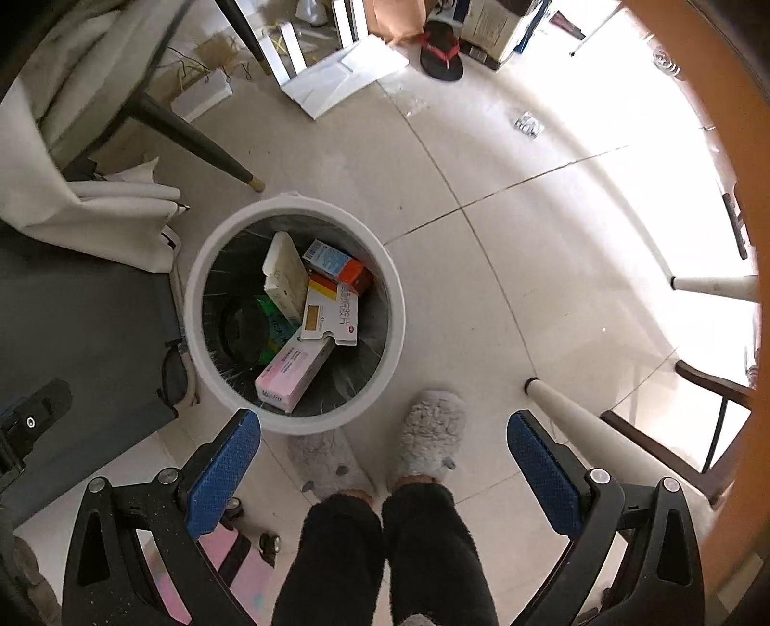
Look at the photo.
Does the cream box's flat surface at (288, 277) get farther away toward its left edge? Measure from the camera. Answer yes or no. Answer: No.
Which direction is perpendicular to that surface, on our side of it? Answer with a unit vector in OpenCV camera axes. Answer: x=0.98, y=0.00, z=-0.18
